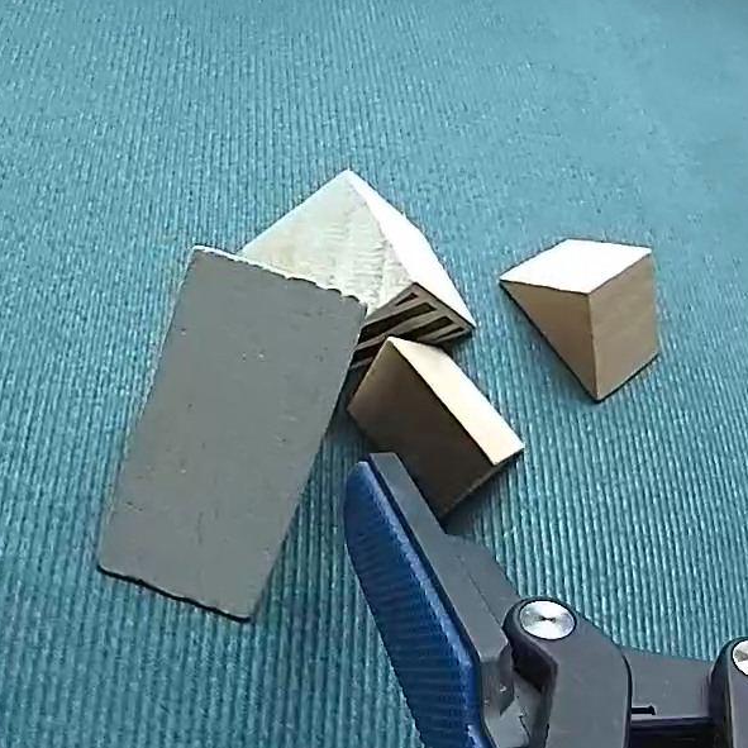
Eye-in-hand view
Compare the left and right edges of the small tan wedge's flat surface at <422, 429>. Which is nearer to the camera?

Right.

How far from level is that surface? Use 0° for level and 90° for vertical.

84°.

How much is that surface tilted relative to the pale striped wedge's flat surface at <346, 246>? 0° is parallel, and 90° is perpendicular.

44°.

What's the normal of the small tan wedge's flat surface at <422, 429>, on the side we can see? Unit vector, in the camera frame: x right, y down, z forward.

[-0.66, 0.44, -0.61]

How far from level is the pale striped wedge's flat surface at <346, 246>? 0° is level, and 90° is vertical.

43°.

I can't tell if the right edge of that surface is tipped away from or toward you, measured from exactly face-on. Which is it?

Toward.

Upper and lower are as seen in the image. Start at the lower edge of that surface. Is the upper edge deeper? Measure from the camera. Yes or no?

Yes.

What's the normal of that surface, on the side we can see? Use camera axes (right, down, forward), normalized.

[-0.38, -0.20, -0.90]

